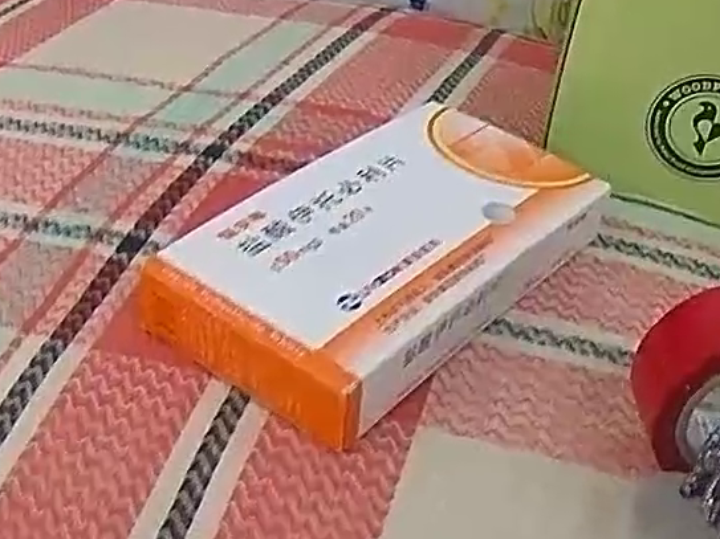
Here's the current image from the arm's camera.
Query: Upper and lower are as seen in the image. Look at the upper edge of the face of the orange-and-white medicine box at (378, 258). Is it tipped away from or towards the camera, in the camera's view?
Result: away from the camera
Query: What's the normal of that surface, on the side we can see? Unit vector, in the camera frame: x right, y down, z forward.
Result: [0.08, -0.79, -0.60]
